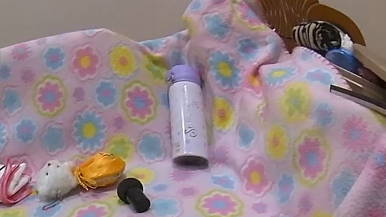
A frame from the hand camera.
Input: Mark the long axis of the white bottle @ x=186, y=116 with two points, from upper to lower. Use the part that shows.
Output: x=181, y=64 and x=189, y=167
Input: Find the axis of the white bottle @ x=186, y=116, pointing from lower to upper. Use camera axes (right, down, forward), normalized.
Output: (-0.04, -0.86, 0.51)
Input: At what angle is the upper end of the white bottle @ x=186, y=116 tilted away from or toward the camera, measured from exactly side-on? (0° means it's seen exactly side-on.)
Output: 30° away.
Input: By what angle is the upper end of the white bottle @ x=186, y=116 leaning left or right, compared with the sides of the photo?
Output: 5° left.
